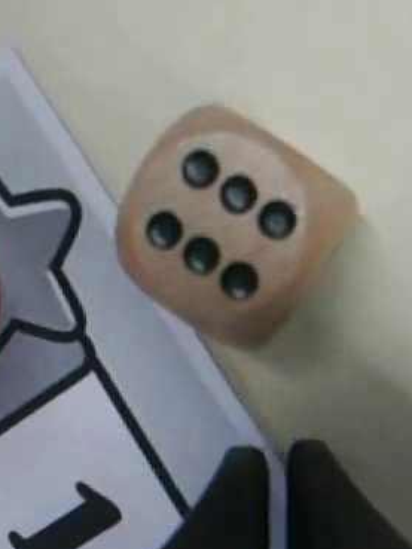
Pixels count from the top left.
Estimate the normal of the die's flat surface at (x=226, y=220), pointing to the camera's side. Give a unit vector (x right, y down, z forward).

x=-0.23, y=0.01, z=-0.97

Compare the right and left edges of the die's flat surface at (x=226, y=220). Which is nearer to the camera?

Right.

